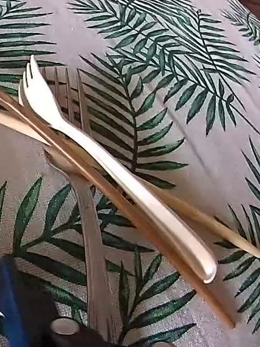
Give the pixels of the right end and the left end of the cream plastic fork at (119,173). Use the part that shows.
(215,277) and (11,80)
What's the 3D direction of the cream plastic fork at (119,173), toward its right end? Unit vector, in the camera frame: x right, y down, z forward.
x=0.73, y=0.68, z=-0.06
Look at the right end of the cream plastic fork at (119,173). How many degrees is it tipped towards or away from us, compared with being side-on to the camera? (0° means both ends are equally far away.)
6 deg towards us
